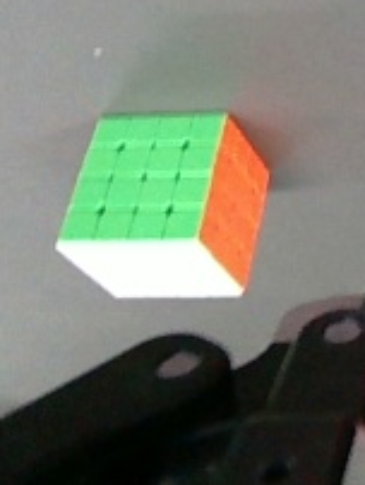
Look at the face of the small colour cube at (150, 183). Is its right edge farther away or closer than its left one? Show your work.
Normal (right, down, forward): [-0.38, -0.39, -0.84]
Result: Closer.
